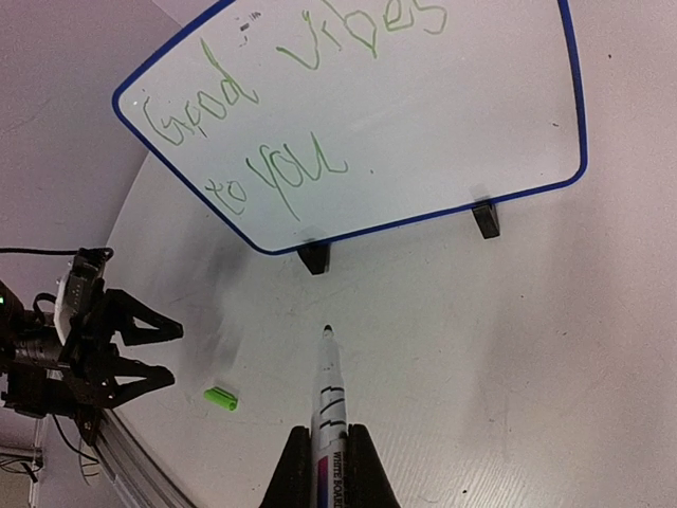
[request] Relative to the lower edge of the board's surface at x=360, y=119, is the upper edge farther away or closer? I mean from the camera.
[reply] closer
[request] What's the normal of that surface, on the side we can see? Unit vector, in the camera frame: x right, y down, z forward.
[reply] [-0.12, 0.83, -0.54]
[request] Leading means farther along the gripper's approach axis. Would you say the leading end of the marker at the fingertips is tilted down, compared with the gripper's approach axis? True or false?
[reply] true
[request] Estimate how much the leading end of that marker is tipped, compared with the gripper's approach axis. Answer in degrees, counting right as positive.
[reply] 0
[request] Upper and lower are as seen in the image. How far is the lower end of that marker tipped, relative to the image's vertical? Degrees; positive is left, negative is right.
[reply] 0
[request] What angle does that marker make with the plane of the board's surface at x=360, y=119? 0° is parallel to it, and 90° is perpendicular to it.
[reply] 49 deg
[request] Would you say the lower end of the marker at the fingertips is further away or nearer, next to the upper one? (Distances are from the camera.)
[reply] nearer
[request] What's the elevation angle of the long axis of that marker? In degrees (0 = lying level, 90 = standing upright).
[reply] 40 deg
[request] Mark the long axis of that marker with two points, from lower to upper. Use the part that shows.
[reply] x=328, y=507 and x=329, y=325
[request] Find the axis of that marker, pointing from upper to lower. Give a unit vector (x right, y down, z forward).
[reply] [0.02, 0.30, -0.95]
